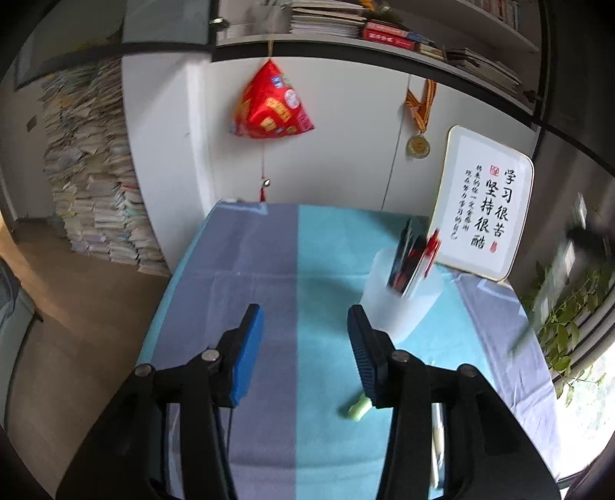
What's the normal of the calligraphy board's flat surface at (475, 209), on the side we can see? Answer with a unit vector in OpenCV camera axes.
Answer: [-0.28, 0.23, -0.93]
